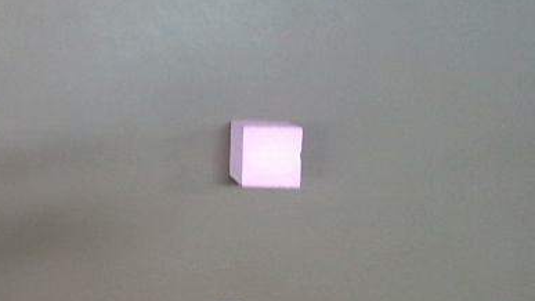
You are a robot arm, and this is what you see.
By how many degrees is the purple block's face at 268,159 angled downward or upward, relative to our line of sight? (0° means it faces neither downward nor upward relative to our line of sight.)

down by 10 degrees

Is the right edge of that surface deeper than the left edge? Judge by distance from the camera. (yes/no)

yes

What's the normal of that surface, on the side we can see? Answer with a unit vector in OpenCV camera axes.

[0.26, 0.15, -0.96]

